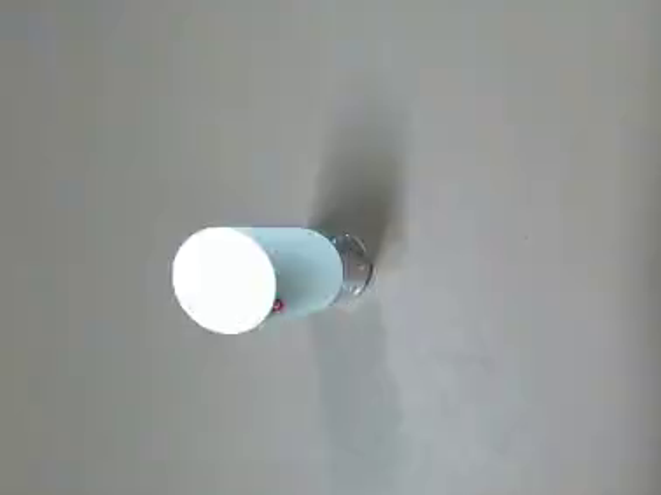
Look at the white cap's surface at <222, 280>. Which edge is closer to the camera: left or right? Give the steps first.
Normal (right, down, forward): (-0.35, 0.01, -0.94)
Result: Right.
